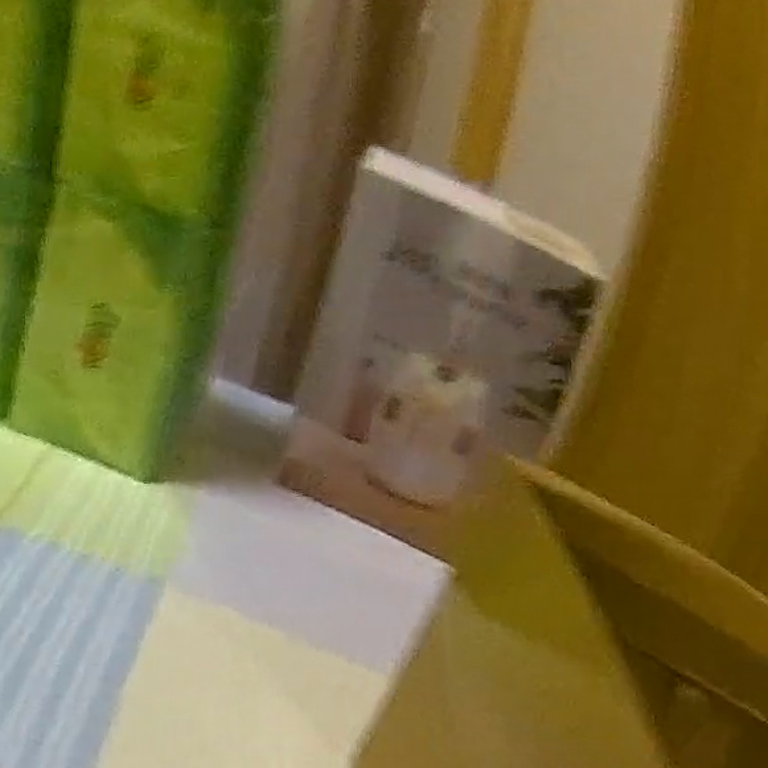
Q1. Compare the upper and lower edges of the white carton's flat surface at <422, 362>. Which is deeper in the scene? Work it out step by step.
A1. Normal (right, down, forward): x=0.00, y=0.25, z=-0.97
Result: Lower.

